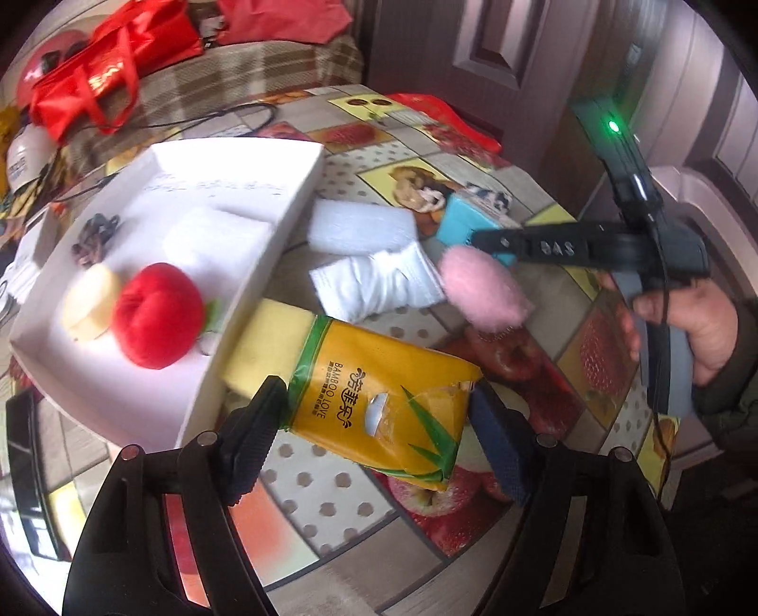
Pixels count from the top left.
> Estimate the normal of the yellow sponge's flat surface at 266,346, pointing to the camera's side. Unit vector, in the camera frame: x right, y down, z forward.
[0.11, -0.54, -0.84]
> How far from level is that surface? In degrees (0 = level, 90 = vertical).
1 degree
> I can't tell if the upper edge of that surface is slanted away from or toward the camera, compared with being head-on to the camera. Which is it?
away from the camera
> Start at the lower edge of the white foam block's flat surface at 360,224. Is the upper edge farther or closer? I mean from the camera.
farther
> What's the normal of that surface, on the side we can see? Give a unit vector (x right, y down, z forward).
[0.14, -0.47, -0.87]
